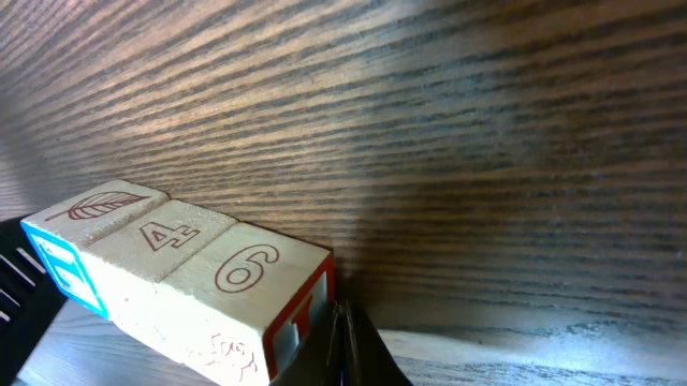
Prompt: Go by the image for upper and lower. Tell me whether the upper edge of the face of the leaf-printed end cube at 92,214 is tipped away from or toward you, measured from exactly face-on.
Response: away

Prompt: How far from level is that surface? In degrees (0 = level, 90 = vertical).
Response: 88 degrees

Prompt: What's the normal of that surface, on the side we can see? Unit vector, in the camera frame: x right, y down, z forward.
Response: x=-0.03, y=-0.86, z=-0.51

